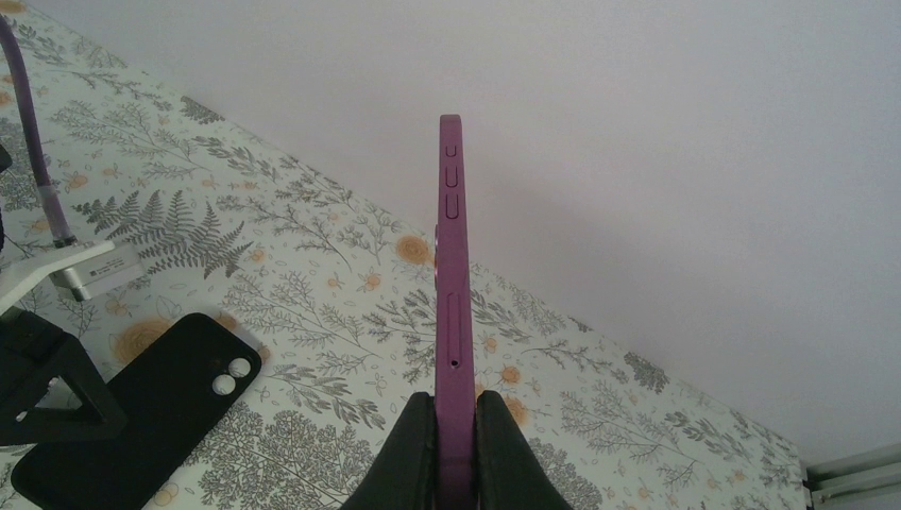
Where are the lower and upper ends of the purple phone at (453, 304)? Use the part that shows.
(456, 509) and (451, 115)
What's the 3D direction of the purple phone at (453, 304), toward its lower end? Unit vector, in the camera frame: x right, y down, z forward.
x=0.00, y=0.69, z=-0.72
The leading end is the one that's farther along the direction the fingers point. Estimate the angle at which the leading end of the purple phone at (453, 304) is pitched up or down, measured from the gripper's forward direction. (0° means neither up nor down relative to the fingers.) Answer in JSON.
{"direction": "up", "degrees": 19}
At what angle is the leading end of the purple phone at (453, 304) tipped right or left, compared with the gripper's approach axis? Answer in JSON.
{"direction": "left", "degrees": 2}
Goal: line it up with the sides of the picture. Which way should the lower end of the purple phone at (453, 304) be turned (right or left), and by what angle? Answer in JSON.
{"turn": "left", "degrees": 1}
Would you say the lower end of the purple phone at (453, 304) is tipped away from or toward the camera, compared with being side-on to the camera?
Toward.
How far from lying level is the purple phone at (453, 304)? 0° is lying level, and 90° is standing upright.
6 deg.
